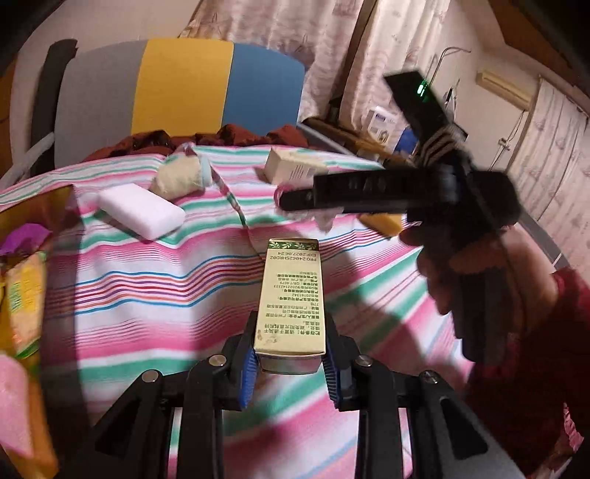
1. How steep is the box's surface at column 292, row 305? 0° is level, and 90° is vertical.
17°.
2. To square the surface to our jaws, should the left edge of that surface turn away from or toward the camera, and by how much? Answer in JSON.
{"turn": "toward", "degrees": 1}
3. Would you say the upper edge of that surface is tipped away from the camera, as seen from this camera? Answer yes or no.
Yes.
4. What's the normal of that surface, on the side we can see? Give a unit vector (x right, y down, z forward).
(0.01, -0.75, -0.66)
